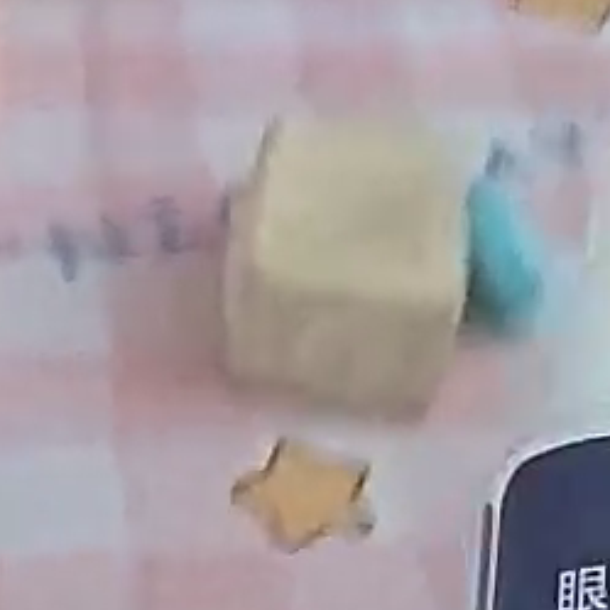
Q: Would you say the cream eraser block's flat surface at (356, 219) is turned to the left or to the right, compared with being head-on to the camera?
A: To the right.
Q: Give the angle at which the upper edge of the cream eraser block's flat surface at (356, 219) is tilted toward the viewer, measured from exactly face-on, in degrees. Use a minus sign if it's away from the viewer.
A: -50
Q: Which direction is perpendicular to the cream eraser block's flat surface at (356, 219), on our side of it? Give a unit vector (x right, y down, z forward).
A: (0.14, -0.72, -0.68)
